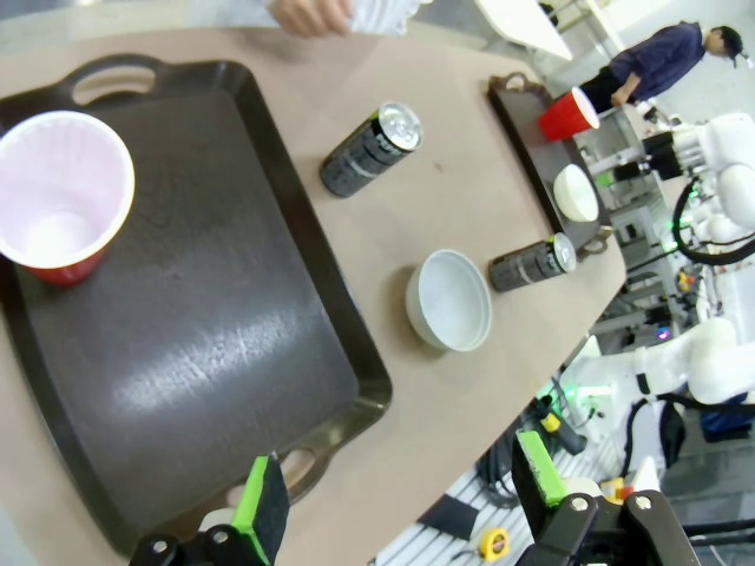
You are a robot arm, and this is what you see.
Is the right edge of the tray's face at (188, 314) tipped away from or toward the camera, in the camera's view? Away
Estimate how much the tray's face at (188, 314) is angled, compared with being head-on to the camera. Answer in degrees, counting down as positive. -11
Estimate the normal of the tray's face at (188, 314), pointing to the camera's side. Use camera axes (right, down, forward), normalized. [0.60, -0.26, -0.75]
